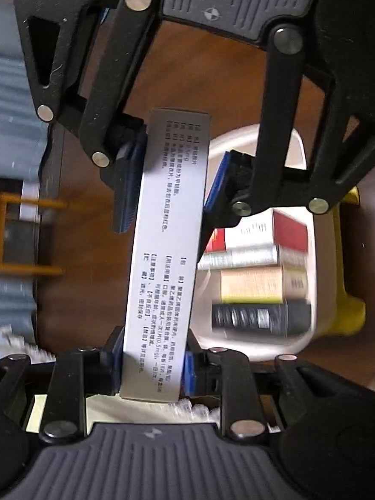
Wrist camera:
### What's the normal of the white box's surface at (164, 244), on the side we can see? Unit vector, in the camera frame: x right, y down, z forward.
x=0.02, y=0.13, z=-0.99

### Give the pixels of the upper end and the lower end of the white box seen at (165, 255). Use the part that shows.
(181, 110) and (147, 400)

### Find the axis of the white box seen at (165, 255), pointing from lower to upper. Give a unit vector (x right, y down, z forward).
x=0.12, y=-0.98, z=-0.13

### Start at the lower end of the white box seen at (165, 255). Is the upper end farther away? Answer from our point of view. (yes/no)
No.

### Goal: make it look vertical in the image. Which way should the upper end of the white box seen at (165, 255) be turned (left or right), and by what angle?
Turn it 7 deg left.

